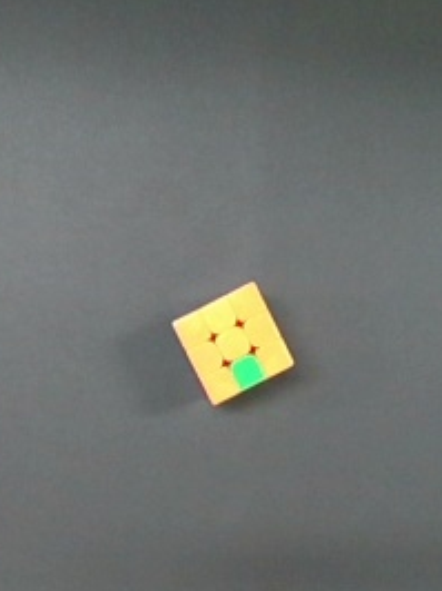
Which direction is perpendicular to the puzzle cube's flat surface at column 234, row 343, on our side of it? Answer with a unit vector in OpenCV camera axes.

(0.08, -0.06, -0.99)

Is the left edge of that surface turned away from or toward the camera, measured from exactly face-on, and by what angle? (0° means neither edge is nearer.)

toward the camera by 6°

